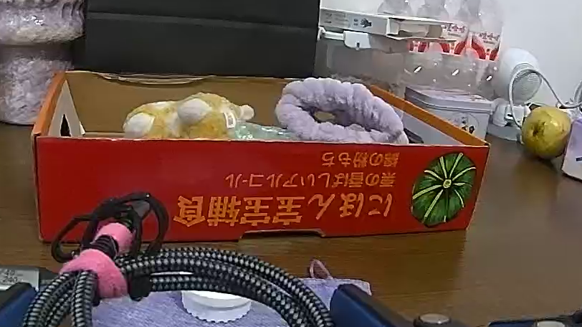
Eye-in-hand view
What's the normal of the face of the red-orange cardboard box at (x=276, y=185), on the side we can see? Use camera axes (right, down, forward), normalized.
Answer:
[0.32, 0.39, -0.86]
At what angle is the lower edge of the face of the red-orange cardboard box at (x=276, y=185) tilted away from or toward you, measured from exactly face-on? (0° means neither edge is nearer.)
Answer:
26° away
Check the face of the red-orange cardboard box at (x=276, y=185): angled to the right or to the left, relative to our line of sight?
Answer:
right
